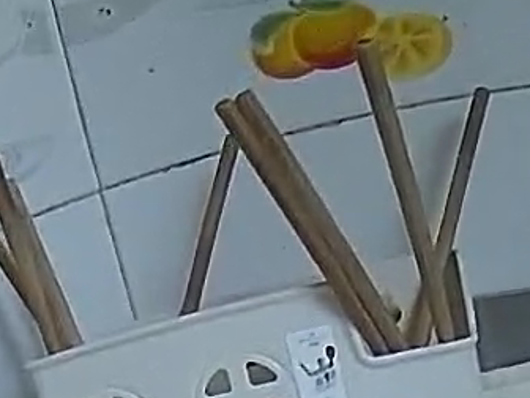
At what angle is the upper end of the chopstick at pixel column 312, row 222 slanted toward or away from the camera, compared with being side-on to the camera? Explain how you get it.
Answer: Ends: upper column 231, row 94; lower column 390, row 353
Axis, lower to upper (right, down, forward): (-0.48, -0.78, -0.40)
Result: toward by 27 deg
